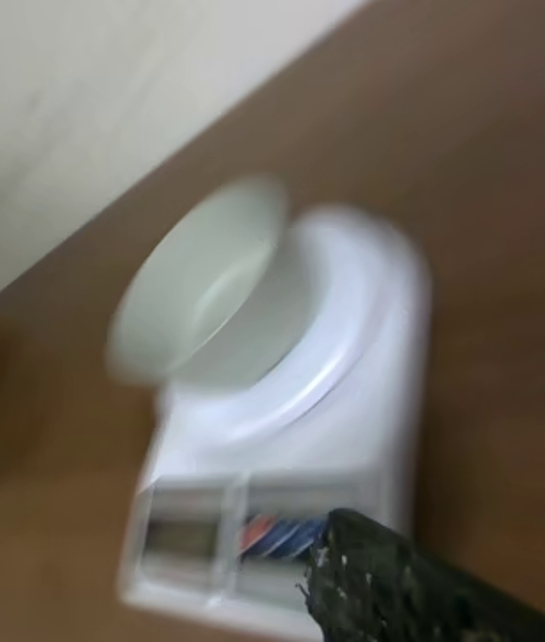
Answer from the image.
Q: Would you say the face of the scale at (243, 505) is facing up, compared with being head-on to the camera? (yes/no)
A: yes
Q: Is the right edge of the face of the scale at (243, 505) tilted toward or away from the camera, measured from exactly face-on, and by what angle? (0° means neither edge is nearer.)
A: 43° toward
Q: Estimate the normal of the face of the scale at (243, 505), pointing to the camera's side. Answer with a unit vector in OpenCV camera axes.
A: x=-0.64, y=-0.44, z=-0.63
